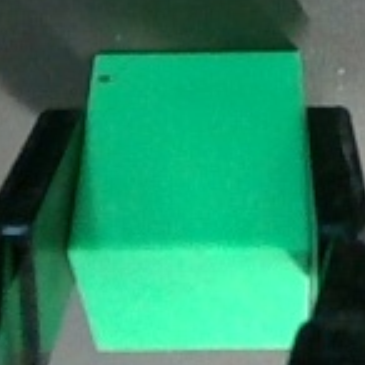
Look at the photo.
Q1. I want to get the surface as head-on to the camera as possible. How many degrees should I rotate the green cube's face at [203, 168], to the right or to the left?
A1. turn it right by 3°

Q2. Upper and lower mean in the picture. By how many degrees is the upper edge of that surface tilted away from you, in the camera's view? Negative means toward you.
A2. 30

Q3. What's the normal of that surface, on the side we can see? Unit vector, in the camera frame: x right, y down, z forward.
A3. [-0.06, -0.48, -0.87]

